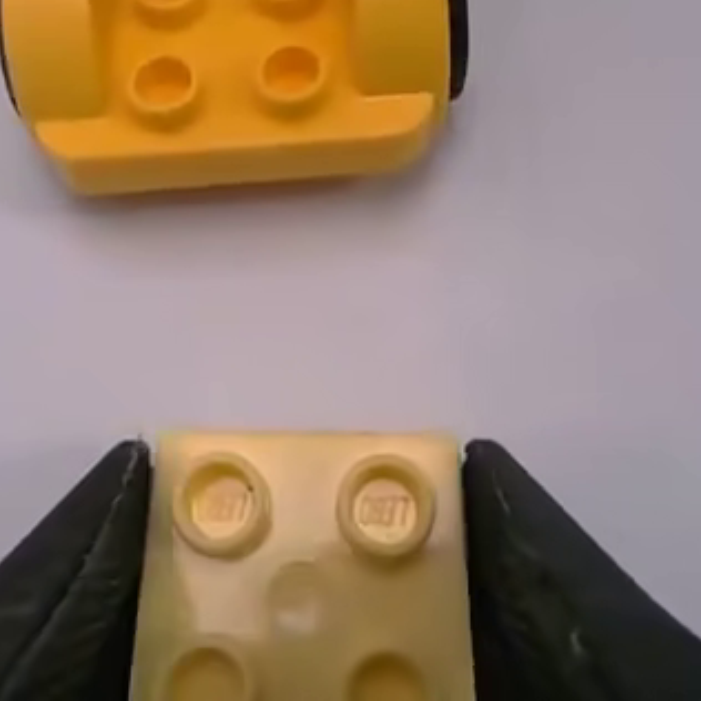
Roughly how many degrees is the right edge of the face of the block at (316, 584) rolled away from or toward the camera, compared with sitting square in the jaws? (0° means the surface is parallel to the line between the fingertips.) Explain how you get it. Normal (right, down, forward): (0.02, -0.21, -0.98)
Line between the fingertips: (1.00, -0.01, 0.05)
Result: 2° toward the camera.
